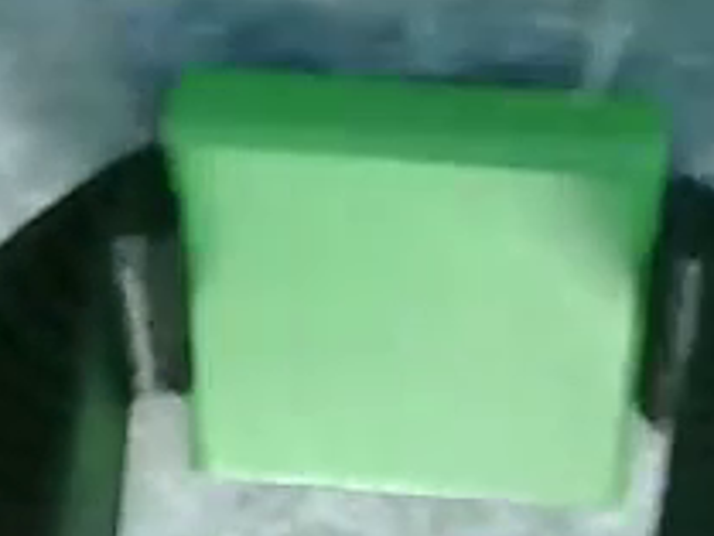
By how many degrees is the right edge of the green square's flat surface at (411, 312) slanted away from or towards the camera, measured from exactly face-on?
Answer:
5° towards.
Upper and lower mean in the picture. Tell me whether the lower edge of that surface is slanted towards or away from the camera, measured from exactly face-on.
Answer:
Away.
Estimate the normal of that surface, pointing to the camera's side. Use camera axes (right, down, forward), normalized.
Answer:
x=-0.09, y=0.65, z=-0.75
